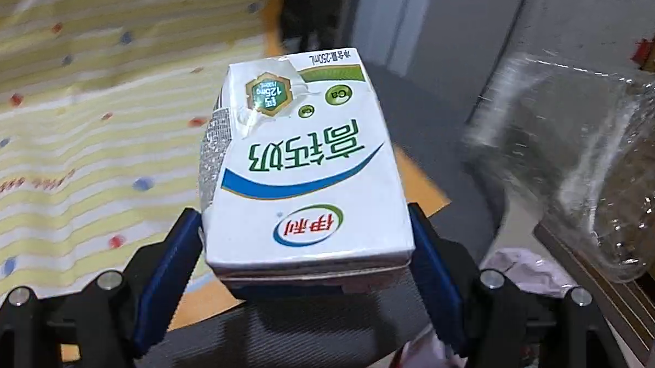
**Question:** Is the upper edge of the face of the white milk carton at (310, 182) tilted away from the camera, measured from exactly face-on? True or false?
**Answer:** true

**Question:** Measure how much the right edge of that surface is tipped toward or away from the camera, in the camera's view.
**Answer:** 7° toward

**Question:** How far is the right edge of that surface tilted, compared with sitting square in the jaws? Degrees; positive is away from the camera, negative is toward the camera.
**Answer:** -8

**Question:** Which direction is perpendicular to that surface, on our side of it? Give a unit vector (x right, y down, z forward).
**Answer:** x=-0.06, y=-0.58, z=-0.81

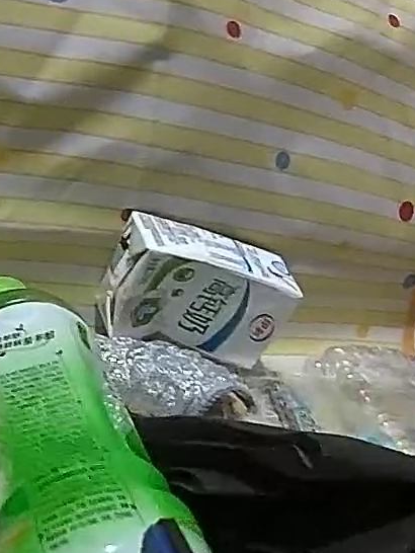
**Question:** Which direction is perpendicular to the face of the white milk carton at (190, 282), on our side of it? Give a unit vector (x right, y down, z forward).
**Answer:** x=0.21, y=0.64, z=-0.74

